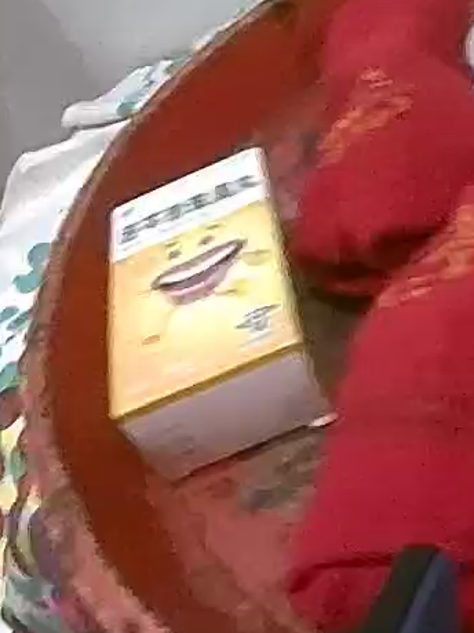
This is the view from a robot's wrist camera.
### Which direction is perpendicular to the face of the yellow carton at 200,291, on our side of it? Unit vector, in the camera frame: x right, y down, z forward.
(-0.40, -0.64, -0.65)

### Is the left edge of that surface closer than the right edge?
No.

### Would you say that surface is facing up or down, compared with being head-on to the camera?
Up.

